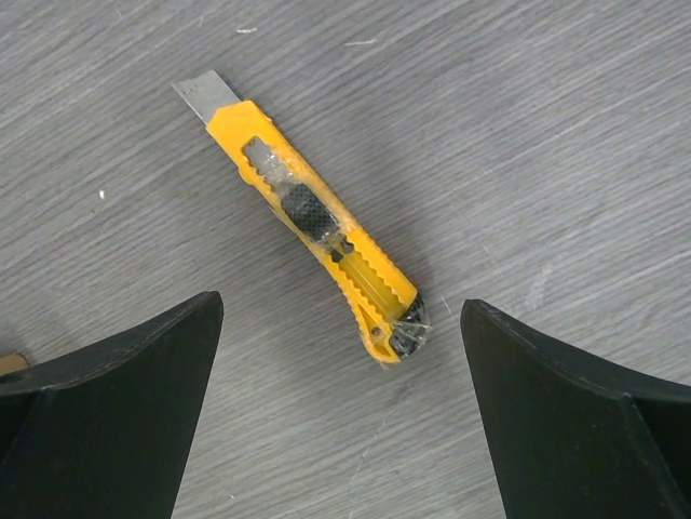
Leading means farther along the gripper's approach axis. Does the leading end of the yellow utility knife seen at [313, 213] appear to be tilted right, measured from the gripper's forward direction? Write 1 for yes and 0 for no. 0
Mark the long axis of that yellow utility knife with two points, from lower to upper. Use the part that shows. [424, 343] and [191, 70]
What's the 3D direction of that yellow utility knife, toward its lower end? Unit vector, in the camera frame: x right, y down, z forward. x=0.65, y=0.76, z=0.04
